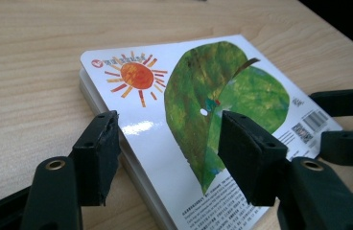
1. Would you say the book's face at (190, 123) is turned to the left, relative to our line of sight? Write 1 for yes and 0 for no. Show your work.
Normal (right, down, forward): [0.39, -0.55, -0.74]
Result: 0
